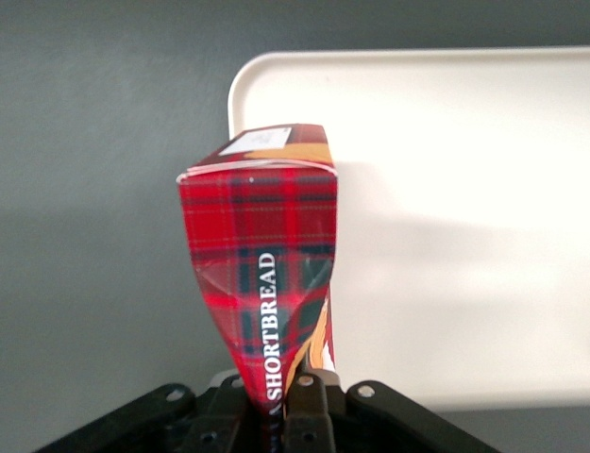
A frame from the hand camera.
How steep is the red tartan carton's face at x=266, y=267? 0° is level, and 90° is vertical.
3°.

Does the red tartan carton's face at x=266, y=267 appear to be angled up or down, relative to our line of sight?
Down.

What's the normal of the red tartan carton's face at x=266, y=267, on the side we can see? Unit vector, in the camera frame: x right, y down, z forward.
(-0.01, 0.19, -0.98)

